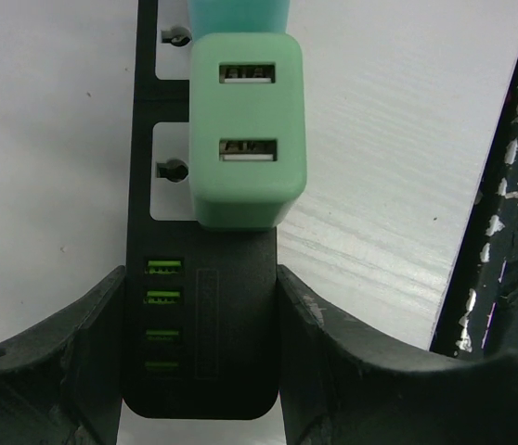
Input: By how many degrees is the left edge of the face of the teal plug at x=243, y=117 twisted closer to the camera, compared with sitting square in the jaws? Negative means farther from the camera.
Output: -3
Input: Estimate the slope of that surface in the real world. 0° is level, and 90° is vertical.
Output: 2°
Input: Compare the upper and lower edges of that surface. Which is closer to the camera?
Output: lower
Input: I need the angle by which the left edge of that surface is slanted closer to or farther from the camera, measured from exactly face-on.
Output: closer by 2°
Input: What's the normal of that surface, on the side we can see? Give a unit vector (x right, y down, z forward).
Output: (0.07, -0.17, -0.98)
